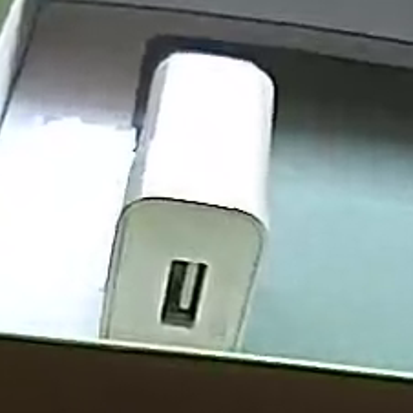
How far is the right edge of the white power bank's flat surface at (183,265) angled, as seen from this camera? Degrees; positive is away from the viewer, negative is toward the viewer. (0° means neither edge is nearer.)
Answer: -8
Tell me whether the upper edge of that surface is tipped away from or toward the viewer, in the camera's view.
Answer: toward the viewer
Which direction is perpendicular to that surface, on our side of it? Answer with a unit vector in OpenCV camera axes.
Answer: (-0.10, 0.58, -0.81)
